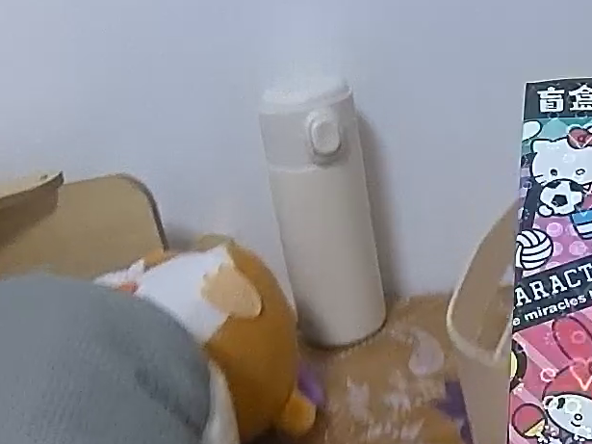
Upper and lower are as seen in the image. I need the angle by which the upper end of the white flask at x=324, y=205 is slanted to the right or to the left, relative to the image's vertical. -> Left by 10 degrees.
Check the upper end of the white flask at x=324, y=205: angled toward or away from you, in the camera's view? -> Toward.
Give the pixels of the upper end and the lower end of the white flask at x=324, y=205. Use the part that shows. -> x=302, y=65 and x=352, y=345
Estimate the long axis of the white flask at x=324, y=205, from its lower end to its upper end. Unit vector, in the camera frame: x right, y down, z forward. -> [-0.19, -0.90, -0.40]
